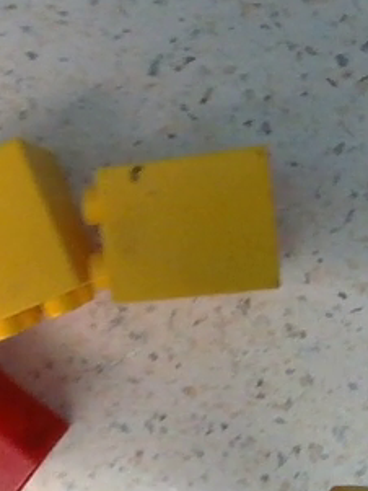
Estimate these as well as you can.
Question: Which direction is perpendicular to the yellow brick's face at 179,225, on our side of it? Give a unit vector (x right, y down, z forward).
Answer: [-0.07, 0.05, -1.00]

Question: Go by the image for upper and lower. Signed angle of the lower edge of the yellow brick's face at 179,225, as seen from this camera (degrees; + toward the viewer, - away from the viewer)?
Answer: -1

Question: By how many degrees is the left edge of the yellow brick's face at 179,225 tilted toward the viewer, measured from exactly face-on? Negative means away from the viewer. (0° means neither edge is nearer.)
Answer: -5

